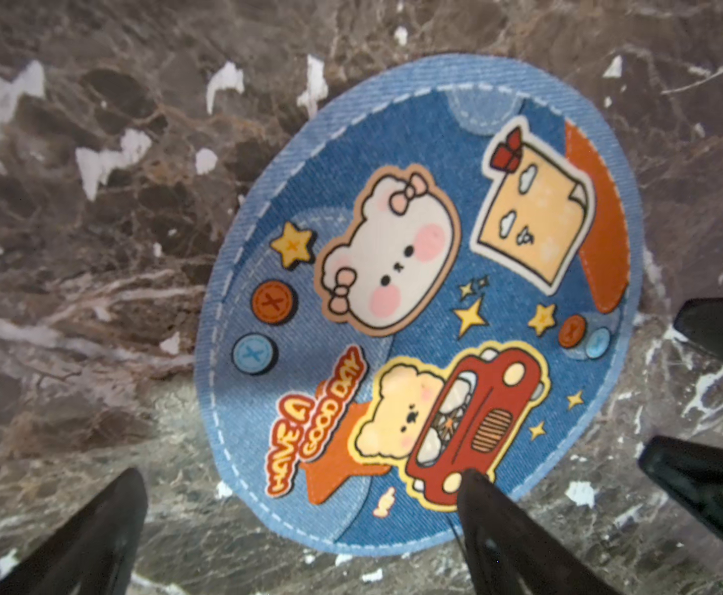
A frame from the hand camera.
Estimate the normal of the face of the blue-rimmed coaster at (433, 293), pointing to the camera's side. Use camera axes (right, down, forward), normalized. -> x=0.38, y=0.29, z=-0.88
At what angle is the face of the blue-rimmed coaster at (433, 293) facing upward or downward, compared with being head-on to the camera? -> 20 deg down
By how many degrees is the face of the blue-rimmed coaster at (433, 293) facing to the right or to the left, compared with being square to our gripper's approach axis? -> 13 deg right
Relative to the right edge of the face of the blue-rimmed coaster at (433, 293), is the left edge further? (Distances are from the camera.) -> No
